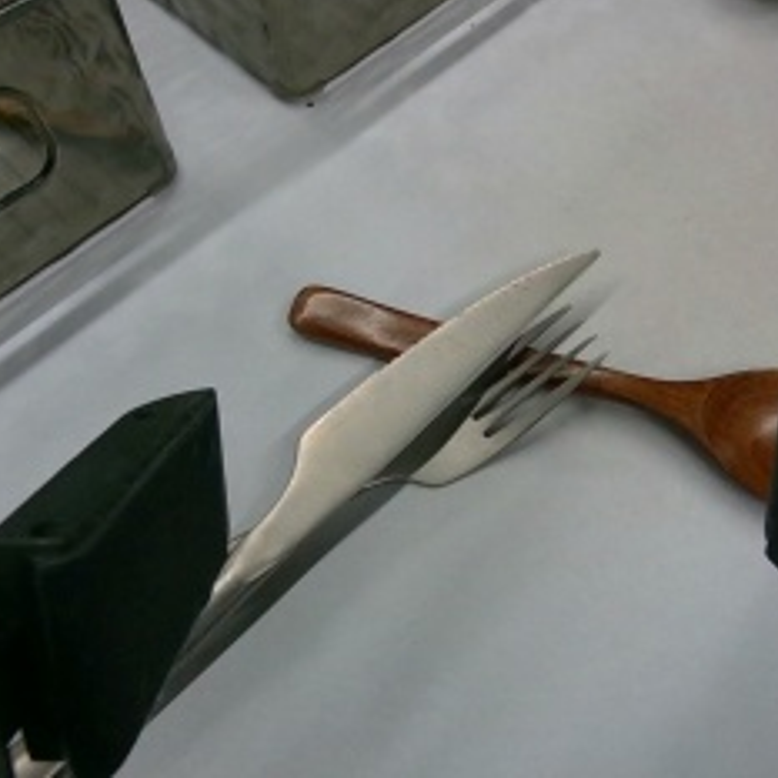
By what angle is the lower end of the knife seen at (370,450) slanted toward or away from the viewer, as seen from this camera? toward by 5°
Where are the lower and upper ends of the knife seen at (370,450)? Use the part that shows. (143,695) and (573,231)
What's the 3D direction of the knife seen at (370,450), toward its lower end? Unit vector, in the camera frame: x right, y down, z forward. [-0.68, 0.72, -0.15]
